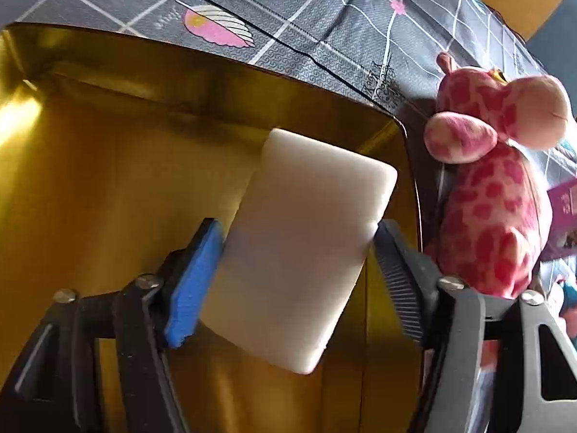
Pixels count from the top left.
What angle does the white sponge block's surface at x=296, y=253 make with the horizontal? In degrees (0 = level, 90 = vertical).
31°
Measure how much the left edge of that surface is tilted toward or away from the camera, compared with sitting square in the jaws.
9° away from the camera
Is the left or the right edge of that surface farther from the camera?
the left edge
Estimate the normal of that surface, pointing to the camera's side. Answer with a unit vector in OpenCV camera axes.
(-0.17, -0.09, -0.98)
